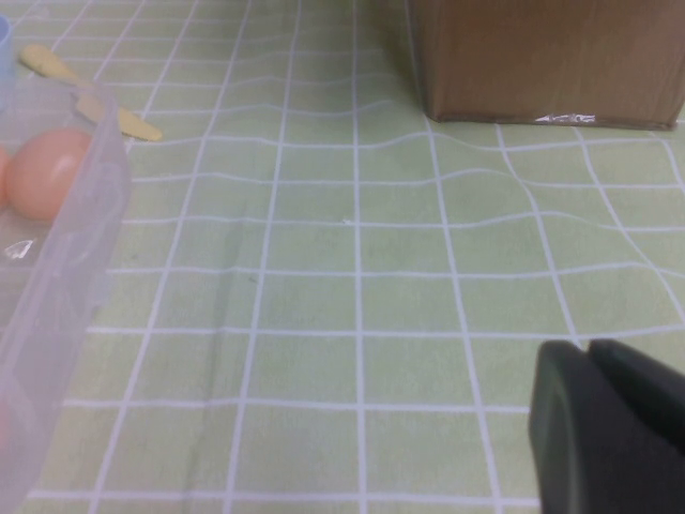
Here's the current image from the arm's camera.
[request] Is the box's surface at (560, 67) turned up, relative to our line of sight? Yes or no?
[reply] No.
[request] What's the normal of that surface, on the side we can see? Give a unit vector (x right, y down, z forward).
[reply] [-0.07, 0.63, -0.78]
